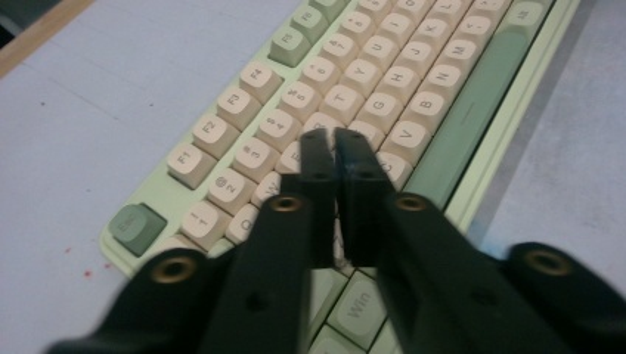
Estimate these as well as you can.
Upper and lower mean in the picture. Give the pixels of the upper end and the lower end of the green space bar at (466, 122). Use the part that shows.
(515, 31) and (424, 199)
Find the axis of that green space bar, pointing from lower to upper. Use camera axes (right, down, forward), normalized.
(0.54, -0.79, 0.29)
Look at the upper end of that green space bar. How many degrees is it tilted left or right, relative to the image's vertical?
28° right.
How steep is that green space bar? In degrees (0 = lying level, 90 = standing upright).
0°.
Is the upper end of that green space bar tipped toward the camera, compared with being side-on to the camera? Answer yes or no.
No.
